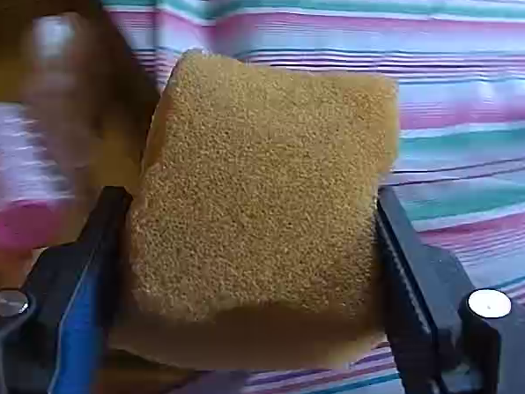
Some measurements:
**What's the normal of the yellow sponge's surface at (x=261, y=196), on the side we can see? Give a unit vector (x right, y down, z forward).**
x=0.08, y=-0.46, z=-0.88

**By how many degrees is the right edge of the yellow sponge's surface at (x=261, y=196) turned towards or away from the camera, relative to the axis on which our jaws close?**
2 deg away

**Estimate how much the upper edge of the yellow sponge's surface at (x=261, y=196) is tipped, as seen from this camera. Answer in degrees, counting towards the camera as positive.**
-28

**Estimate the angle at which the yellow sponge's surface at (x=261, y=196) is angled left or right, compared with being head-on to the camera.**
5 deg right

